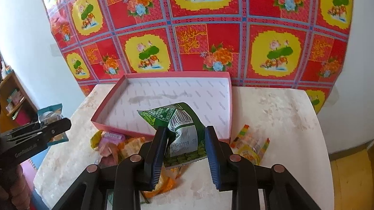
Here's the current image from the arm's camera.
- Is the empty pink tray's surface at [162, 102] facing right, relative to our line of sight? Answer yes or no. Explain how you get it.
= Normal (right, down, forward): [-0.14, -0.68, -0.72]
Result: No
